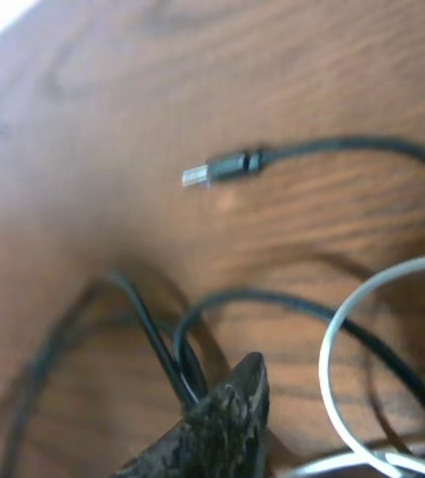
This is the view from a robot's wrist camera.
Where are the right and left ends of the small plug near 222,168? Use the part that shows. 263,158 and 180,179
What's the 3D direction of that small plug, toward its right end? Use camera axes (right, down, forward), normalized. x=0.65, y=-0.09, z=-0.75
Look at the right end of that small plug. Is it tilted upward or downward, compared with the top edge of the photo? Up.
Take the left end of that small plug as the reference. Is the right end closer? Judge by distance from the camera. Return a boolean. True
